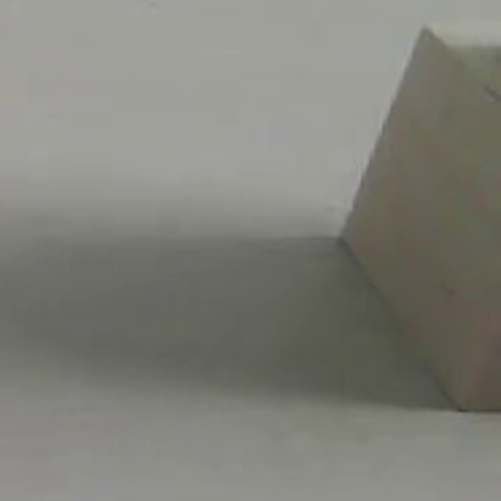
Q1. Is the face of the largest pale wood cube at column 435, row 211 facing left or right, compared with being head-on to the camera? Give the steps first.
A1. Normal (right, down, forward): (-0.92, -0.02, -0.39)
Result: Left.

